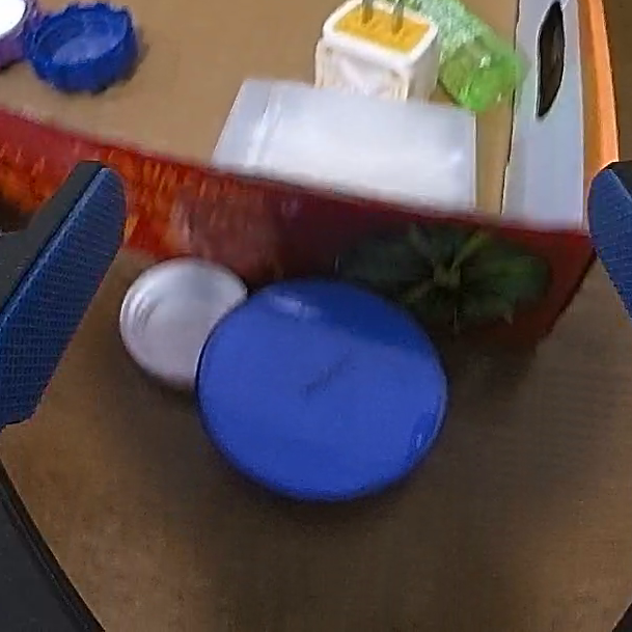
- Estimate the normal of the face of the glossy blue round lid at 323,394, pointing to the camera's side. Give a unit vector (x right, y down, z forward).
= [0.09, -0.41, -0.91]
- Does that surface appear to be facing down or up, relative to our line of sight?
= Up
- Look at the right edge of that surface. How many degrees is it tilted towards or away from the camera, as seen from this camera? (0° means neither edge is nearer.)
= Away by 6°
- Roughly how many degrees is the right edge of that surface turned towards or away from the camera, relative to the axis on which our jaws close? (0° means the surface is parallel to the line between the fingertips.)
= Away by 8°
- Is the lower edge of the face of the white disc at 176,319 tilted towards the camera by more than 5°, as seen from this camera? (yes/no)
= Yes
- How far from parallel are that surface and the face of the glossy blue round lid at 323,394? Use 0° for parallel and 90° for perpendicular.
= 8°
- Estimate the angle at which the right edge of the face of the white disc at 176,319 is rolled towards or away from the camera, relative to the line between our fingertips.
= 0°
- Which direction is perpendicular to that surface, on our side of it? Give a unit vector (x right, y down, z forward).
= [-0.04, -0.37, -0.93]
